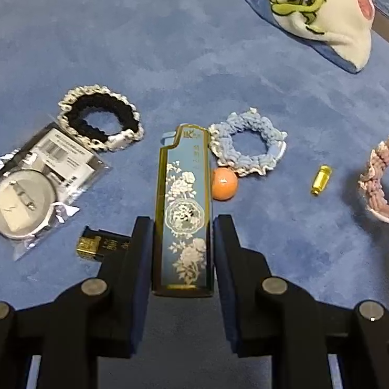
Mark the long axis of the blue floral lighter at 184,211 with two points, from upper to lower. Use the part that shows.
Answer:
187,123 and 181,297
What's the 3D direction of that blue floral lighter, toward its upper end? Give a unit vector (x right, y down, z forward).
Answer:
x=0.01, y=-0.89, z=0.45
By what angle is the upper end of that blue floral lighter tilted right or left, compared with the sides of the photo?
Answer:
2° right
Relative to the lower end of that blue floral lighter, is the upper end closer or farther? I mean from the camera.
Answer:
Farther
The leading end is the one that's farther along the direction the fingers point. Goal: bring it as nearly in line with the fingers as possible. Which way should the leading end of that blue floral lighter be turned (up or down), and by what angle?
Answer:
Turn it 39° down
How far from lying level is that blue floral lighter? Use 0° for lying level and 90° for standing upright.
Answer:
5°
